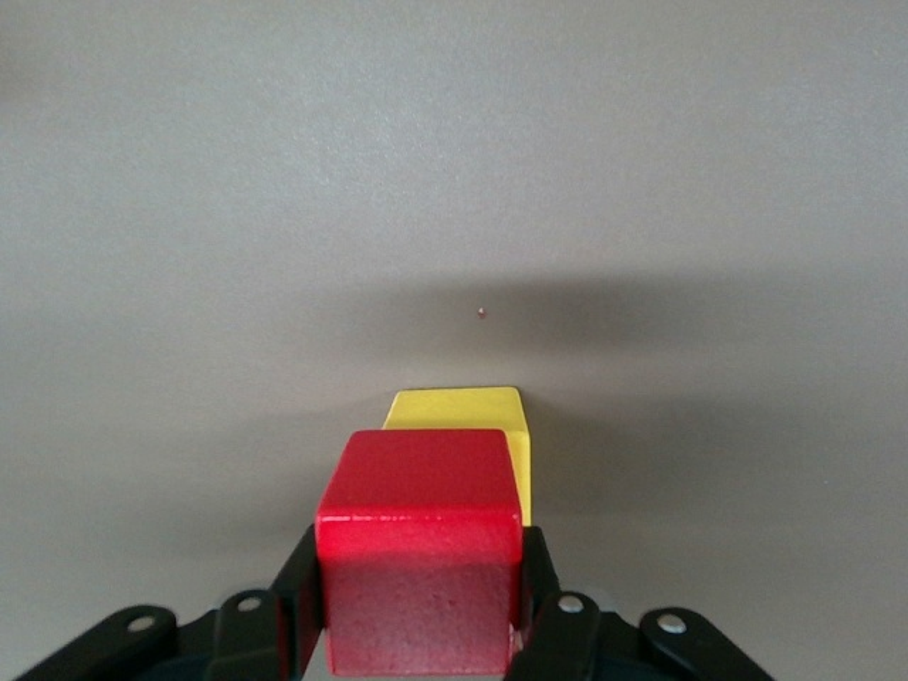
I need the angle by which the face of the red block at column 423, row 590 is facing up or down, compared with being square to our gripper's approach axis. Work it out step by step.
Normal (right, down, forward): (-0.03, 0.19, -0.98)
Fingers: (0.01, -0.08, 1.00)
Result: 7° down
